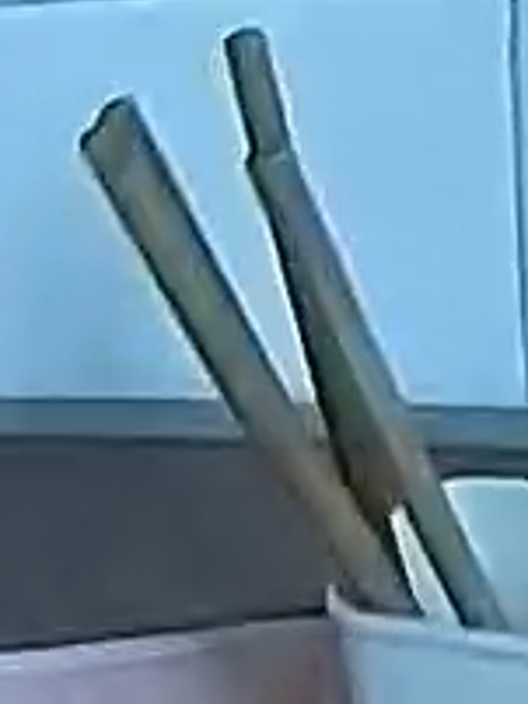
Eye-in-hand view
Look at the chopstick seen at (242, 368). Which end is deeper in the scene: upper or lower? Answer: The lower end.
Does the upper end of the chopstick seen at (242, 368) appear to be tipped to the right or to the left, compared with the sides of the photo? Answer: To the left.
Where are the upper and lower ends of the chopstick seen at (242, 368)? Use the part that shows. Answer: (94, 112) and (400, 620)
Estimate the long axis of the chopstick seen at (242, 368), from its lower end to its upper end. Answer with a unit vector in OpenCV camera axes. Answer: x=-0.50, y=-0.80, z=-0.34
